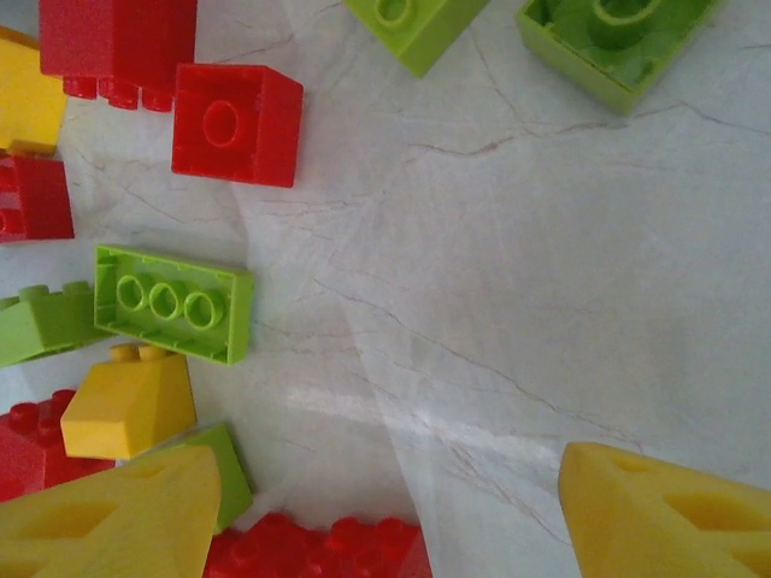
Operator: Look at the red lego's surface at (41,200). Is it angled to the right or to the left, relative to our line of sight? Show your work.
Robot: Normal (right, down, forward): x=0.92, y=-0.02, z=-0.39
Result: right
